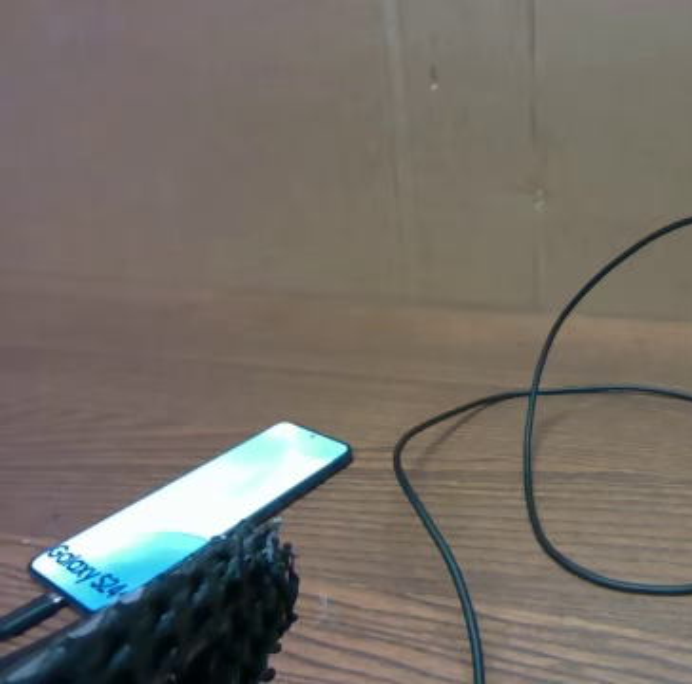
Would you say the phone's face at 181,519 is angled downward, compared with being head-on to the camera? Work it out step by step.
Normal (right, down, forward): x=-0.17, y=-0.90, z=-0.40
Result: Nope.
